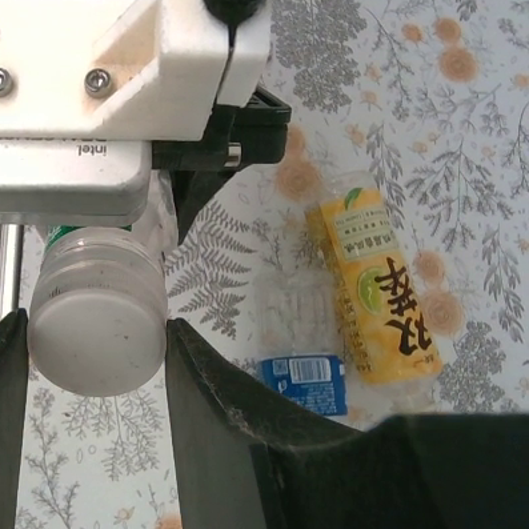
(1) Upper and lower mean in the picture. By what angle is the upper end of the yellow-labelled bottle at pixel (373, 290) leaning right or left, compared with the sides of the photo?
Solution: 19 deg left
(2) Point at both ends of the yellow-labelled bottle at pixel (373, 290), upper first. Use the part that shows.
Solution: (334, 178) and (415, 410)
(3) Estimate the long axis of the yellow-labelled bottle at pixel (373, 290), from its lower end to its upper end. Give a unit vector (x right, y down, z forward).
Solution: [-0.28, -0.95, 0.13]
